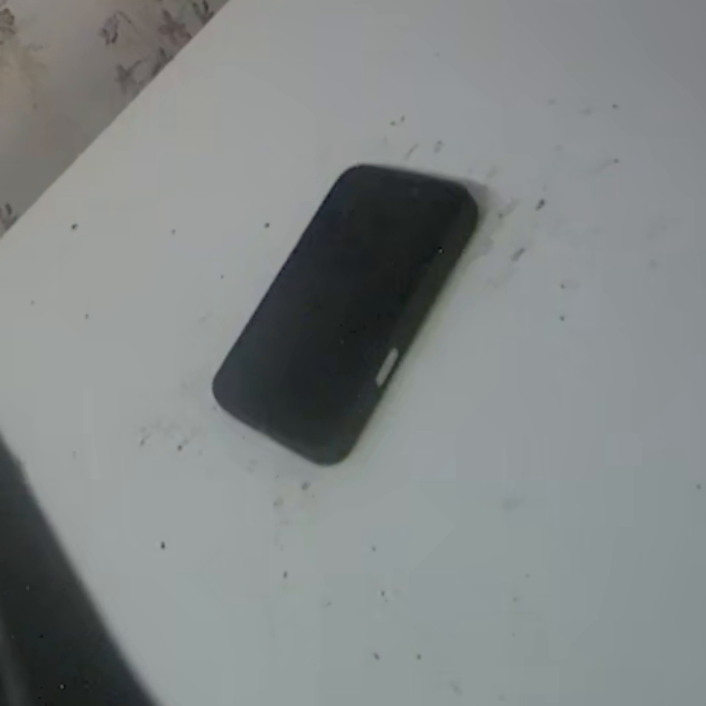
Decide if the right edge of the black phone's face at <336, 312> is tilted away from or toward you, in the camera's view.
toward me
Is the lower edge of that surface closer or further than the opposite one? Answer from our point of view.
closer
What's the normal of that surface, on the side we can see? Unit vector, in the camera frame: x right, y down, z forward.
(-0.39, -0.54, -0.74)
